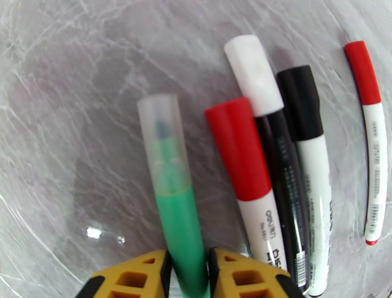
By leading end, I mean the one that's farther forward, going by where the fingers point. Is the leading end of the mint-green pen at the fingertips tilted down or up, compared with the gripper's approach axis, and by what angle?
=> 70 degrees up
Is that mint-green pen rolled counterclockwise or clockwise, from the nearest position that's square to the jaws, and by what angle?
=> 11 degrees counterclockwise
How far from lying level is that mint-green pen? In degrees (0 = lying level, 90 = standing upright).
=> 1 degree
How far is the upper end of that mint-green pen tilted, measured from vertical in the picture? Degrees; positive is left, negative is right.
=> 12
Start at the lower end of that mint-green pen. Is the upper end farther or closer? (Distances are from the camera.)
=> Closer
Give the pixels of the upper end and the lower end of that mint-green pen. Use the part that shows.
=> (155, 94) and (198, 297)
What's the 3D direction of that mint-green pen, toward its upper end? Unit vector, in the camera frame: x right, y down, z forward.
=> (-0.17, -0.98, -0.11)
